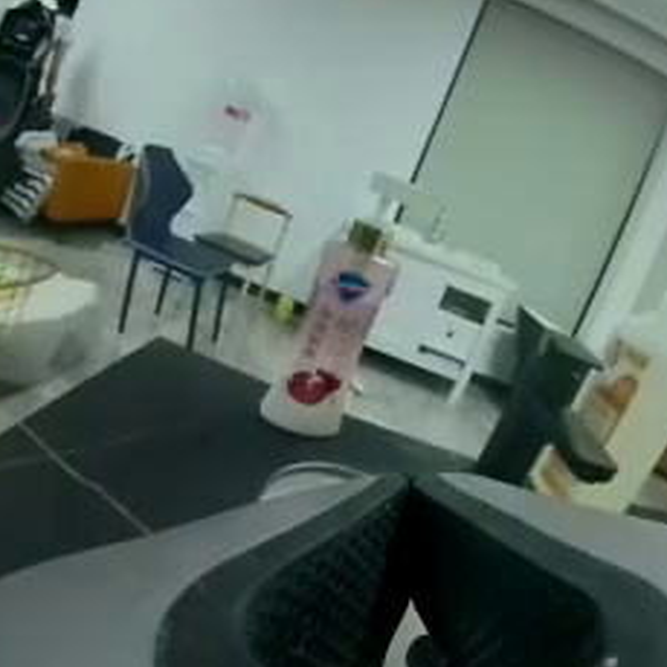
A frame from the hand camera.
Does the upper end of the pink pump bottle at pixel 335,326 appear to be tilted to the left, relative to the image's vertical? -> no
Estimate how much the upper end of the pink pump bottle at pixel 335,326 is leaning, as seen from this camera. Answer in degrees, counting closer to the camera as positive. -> 17
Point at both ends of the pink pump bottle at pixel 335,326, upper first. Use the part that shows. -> 374,223 and 296,433
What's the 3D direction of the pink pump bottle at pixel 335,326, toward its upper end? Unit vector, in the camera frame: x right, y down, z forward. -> [0.33, -0.90, -0.29]
